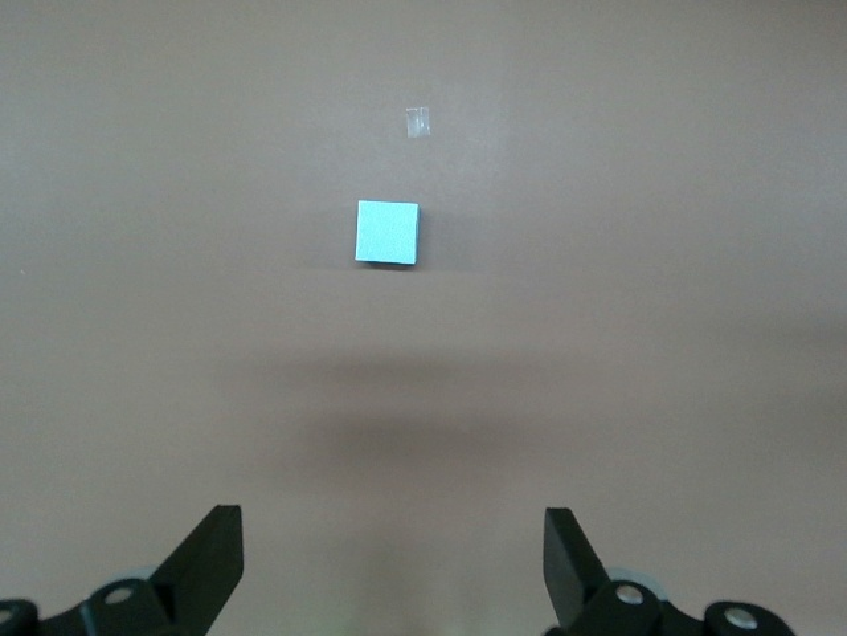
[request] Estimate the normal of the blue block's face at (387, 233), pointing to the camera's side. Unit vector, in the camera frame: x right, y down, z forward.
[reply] (0.00, 0.12, -0.99)
